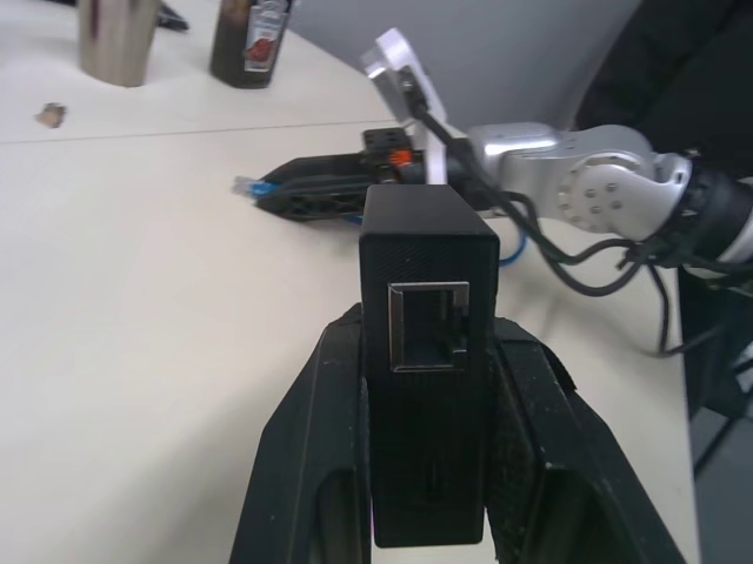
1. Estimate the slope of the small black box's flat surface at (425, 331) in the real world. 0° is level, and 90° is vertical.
64 degrees
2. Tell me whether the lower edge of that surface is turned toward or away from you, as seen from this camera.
away
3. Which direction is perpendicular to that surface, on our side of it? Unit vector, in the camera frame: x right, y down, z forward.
(-0.01, 0.11, -0.99)
